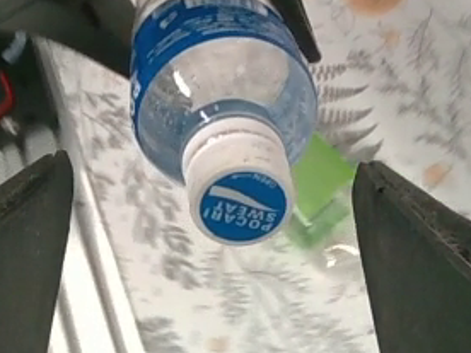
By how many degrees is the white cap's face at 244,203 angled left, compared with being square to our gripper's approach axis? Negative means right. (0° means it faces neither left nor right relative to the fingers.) -5
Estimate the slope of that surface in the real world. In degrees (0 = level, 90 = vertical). 55 degrees
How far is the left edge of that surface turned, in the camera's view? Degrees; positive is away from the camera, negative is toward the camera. -7
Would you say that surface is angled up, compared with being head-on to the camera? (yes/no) no
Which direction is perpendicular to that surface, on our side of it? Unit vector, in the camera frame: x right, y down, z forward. (0.09, 0.53, -0.84)
